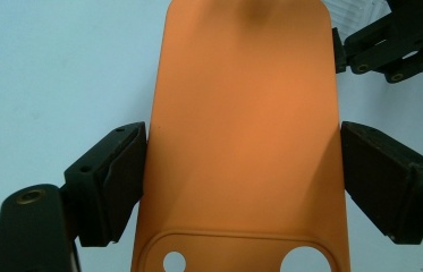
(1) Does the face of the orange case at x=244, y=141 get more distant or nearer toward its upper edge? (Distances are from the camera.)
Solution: More distant.
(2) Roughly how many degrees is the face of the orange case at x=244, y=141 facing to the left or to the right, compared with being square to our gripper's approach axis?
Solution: 0°.
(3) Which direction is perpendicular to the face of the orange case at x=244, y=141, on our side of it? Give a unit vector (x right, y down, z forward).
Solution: (-0.06, -0.26, -0.96)
